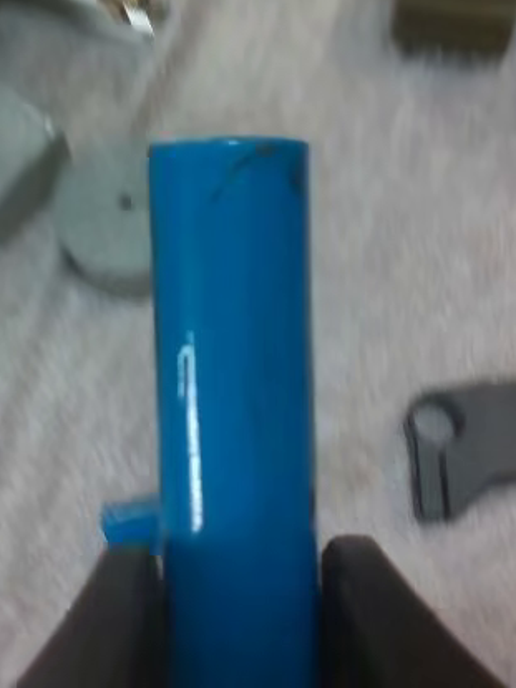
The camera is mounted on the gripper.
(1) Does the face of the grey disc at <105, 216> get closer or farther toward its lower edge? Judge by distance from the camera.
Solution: Closer
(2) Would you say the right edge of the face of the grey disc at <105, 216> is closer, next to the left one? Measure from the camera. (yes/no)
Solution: Yes
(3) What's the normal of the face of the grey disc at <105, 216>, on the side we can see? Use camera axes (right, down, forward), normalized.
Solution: x=-0.07, y=-0.26, z=-0.96
